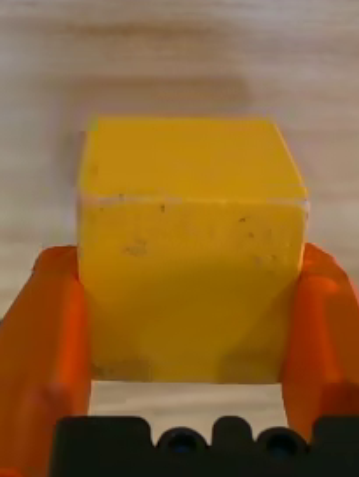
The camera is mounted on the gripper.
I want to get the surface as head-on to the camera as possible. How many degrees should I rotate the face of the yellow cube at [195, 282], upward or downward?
Turn it 33° upward.
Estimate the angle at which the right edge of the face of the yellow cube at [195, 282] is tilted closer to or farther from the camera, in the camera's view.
4° farther from the camera.
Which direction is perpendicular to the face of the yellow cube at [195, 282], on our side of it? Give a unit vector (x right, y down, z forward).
x=0.03, y=0.48, z=-0.88
